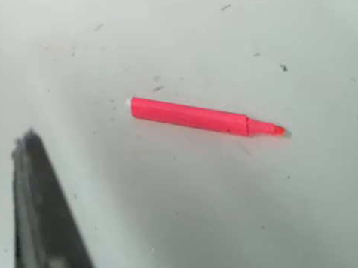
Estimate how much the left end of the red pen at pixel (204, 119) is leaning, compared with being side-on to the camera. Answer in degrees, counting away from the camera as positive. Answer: 6
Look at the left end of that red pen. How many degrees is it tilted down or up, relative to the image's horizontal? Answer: up by 9°
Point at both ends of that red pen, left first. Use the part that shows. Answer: (130, 107) and (285, 132)
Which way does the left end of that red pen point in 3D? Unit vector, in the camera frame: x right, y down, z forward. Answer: x=-0.99, y=-0.08, z=0.14
